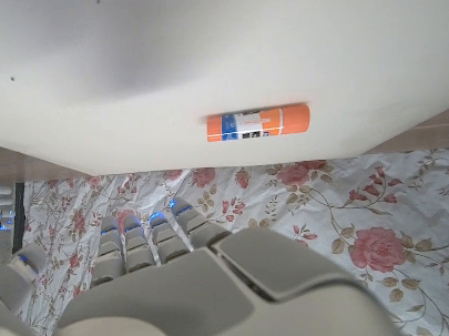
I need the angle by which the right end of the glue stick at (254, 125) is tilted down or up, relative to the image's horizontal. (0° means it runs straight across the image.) Up by 7°
